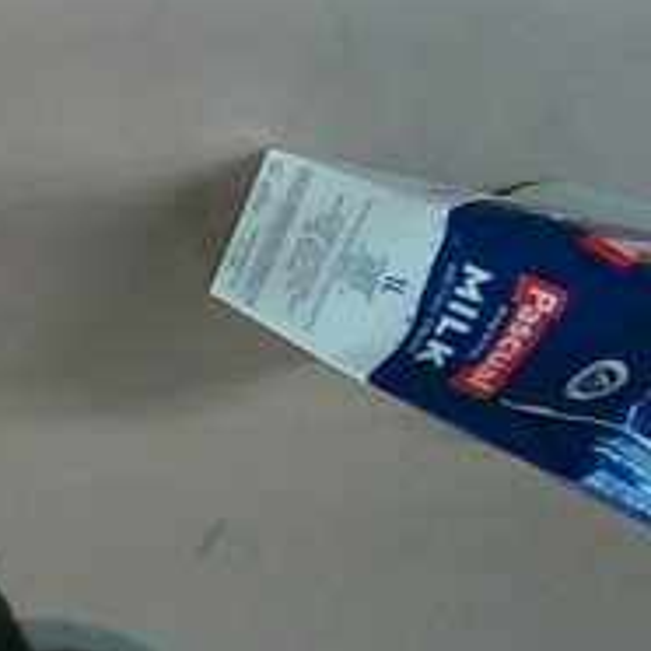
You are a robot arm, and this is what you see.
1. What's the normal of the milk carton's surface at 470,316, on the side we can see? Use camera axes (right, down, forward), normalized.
[-0.70, -0.23, -0.67]
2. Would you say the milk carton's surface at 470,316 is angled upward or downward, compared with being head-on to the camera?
upward
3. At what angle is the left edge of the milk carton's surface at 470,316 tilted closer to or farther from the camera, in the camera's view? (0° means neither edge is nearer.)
42° farther from the camera
